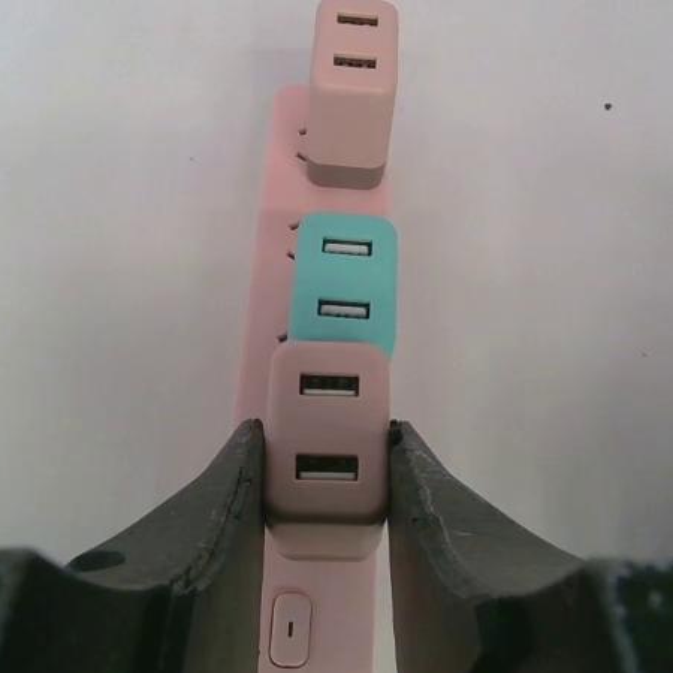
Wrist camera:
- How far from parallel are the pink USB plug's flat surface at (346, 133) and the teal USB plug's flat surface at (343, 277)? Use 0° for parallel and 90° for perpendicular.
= 70 deg
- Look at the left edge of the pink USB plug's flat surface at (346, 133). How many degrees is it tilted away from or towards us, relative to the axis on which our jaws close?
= 3 deg away from us
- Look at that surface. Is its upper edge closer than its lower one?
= yes
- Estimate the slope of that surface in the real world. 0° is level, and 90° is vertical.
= 76 deg
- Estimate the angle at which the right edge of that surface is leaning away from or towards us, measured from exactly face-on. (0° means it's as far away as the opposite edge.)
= 3 deg towards us
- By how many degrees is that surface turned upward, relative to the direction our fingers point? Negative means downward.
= -3
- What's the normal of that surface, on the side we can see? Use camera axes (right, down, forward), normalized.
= (-0.06, 0.77, -0.63)
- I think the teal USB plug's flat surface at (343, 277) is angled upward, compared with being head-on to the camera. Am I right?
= yes
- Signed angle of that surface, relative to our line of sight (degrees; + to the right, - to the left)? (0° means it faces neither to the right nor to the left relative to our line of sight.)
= 6
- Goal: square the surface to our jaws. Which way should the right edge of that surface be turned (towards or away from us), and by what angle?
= turn it 5 deg towards us
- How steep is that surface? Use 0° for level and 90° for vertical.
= 7 deg
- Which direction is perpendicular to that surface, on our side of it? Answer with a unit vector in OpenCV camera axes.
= (0.09, -0.33, -0.94)
